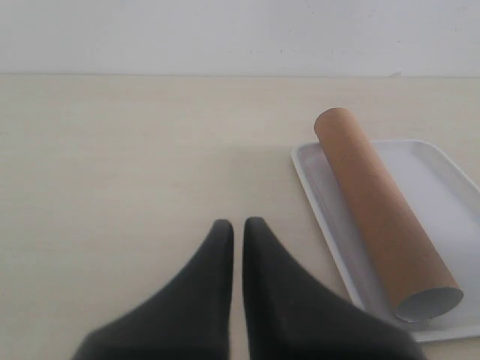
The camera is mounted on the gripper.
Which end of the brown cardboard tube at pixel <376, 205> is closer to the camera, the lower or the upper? Lower
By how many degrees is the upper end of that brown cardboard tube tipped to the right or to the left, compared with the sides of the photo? 27° left
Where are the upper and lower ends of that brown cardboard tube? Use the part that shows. <328, 109> and <433, 317>
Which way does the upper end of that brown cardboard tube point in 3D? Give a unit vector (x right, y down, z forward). [-0.08, -0.68, 0.73]
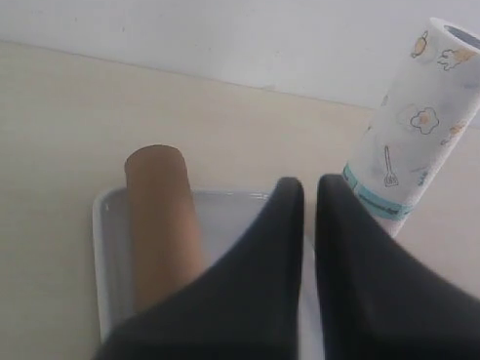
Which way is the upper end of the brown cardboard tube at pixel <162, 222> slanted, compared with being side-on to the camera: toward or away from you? Away
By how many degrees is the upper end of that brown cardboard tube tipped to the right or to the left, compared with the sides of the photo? 7° left
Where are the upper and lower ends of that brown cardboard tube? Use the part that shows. <153, 145> and <172, 304>
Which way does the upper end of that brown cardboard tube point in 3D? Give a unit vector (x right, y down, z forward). [-0.22, -0.76, 0.62]
